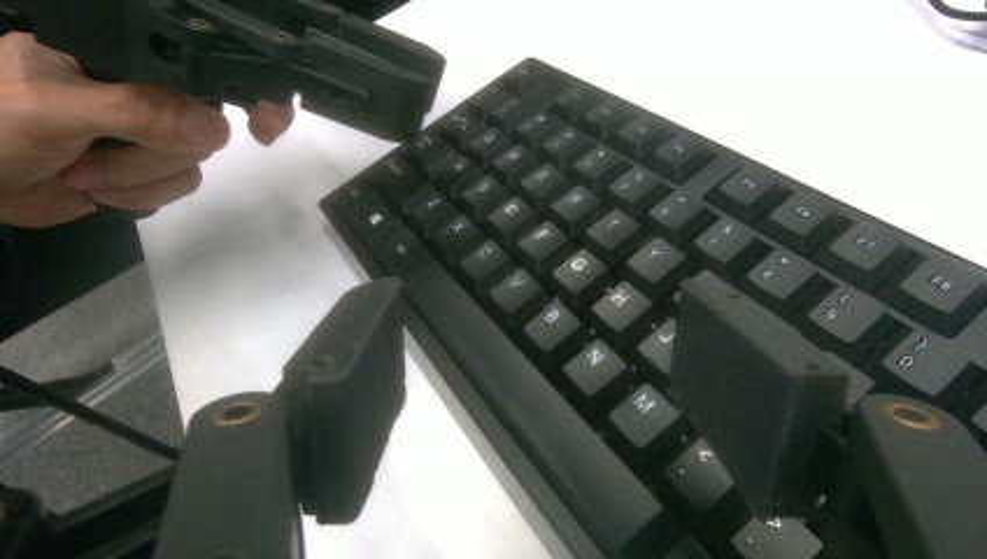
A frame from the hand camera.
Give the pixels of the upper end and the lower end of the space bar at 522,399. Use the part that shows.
412,270 and 649,547
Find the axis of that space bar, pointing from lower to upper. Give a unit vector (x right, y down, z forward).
[-0.55, -0.55, 0.63]
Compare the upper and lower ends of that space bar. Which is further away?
upper
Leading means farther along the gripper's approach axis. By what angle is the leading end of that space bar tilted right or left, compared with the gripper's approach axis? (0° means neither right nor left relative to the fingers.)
left by 36 deg
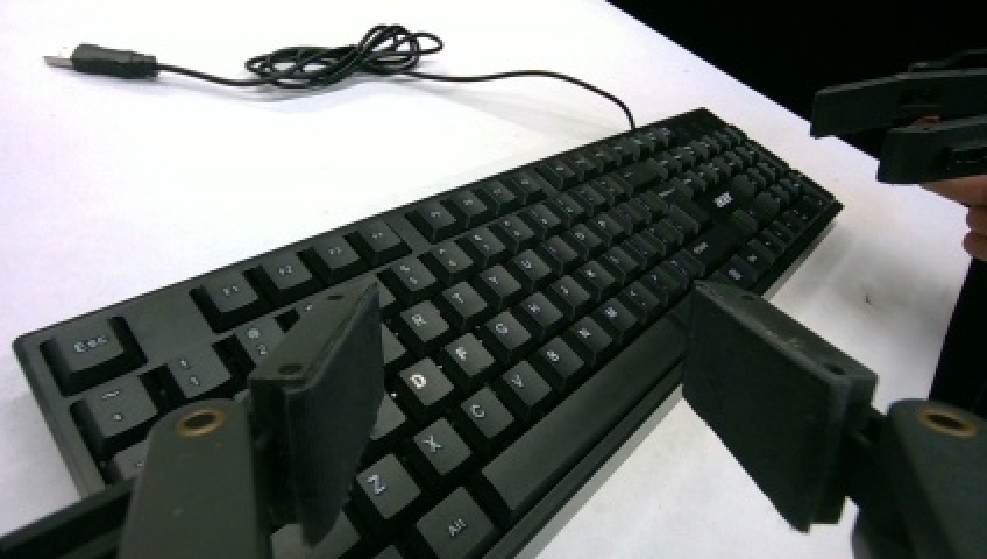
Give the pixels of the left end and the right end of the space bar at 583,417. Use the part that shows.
485,506 and 678,330
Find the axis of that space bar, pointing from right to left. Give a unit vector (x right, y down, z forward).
[-0.69, 0.36, -0.62]
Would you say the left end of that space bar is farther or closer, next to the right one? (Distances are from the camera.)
closer
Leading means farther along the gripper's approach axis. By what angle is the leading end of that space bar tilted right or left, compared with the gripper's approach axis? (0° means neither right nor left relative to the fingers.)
right by 45 deg
